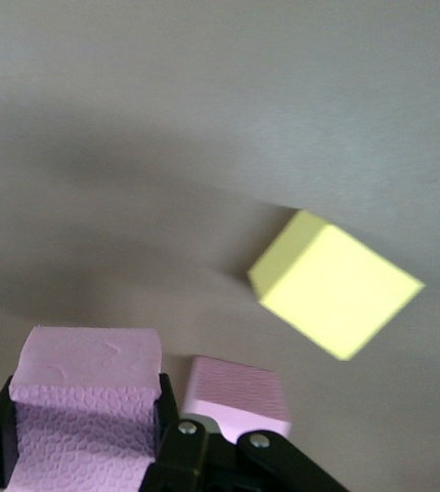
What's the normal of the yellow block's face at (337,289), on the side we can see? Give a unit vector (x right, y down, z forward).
x=0.00, y=0.24, z=-0.97

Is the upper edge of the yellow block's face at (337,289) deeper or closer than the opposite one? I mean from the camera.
closer

